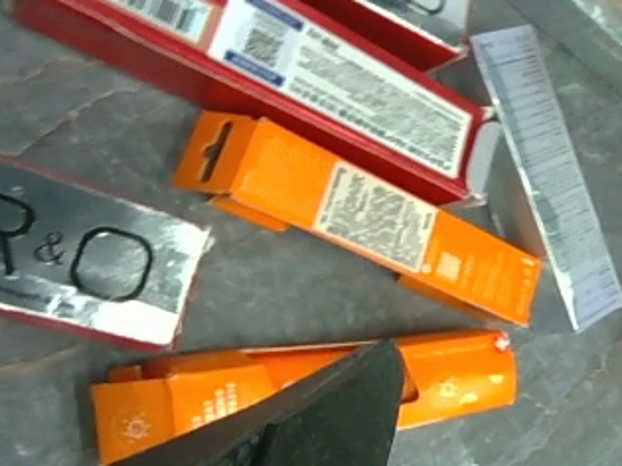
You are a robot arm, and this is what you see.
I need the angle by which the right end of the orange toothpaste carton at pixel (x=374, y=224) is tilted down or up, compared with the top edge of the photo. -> Down by 26 degrees.
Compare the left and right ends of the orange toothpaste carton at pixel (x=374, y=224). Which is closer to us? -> The left end.
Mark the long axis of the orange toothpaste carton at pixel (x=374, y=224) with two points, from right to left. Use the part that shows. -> (x=536, y=303) and (x=191, y=133)
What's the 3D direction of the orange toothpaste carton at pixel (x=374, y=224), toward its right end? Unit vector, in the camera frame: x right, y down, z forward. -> [0.85, 0.41, 0.32]
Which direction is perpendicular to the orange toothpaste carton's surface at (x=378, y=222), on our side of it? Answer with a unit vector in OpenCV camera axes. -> [0.41, -0.14, -0.90]
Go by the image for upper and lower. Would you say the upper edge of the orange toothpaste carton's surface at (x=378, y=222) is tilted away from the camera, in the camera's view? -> Yep.
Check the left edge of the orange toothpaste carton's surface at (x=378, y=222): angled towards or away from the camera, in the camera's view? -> Towards the camera.
